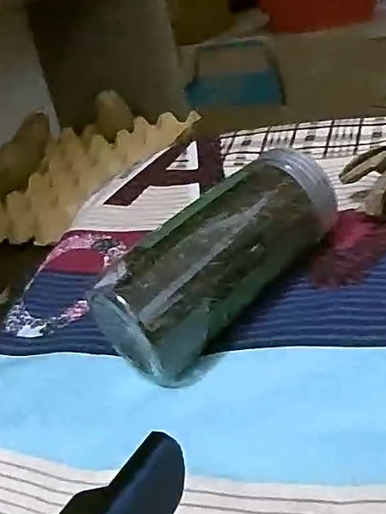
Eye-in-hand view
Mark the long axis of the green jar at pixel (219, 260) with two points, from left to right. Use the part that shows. (118, 354) and (326, 170)
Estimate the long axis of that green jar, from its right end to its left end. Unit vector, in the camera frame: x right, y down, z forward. [-0.70, 0.58, -0.42]
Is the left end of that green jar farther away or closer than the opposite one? closer
